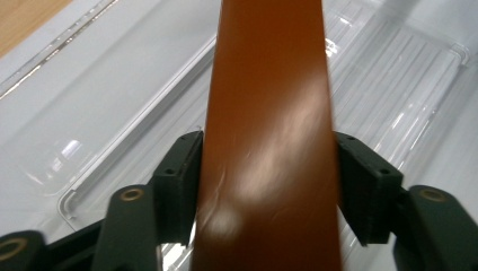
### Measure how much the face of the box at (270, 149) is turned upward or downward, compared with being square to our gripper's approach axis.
Upward by 37°

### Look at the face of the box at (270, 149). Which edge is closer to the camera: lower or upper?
The lower edge

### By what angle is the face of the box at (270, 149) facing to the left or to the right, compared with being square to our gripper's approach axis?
To the left by 2°

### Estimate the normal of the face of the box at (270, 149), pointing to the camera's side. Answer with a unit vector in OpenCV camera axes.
(-0.02, -0.33, -0.94)

